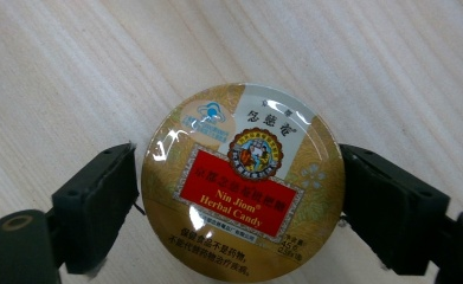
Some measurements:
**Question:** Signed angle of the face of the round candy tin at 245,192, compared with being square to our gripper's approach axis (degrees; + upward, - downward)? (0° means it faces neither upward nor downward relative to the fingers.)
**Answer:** 13

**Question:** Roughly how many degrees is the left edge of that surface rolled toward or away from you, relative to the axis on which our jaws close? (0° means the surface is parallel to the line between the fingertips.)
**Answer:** Away from me by 1°.

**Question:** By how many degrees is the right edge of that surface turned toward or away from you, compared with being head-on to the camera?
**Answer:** Away from me by 7°.

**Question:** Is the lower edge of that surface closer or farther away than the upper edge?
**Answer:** Farther away.

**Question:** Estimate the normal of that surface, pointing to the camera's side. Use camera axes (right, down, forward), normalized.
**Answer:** x=0.06, y=0.10, z=-0.99

